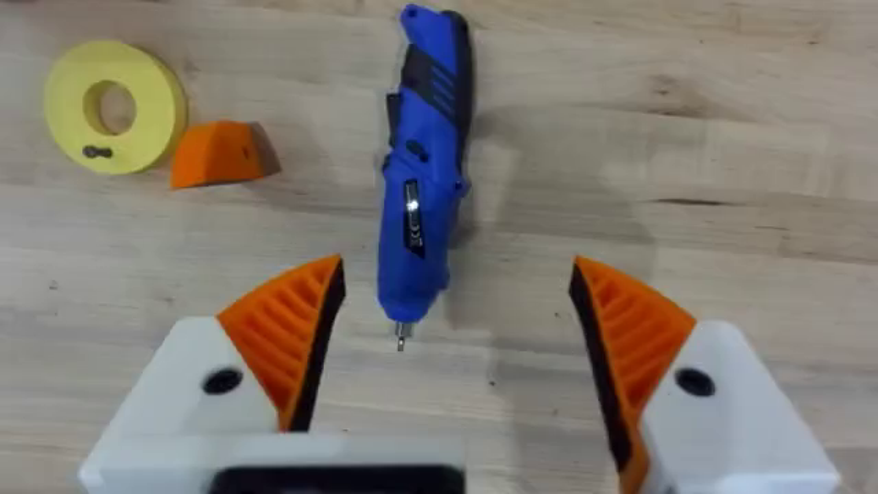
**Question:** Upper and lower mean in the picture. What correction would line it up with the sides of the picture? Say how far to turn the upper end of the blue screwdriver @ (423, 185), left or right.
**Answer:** turn it left by 7°

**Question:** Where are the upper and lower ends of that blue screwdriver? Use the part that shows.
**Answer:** (445, 9) and (402, 351)

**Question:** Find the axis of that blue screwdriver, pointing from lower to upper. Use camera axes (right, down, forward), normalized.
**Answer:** x=0.13, y=-0.98, z=-0.13

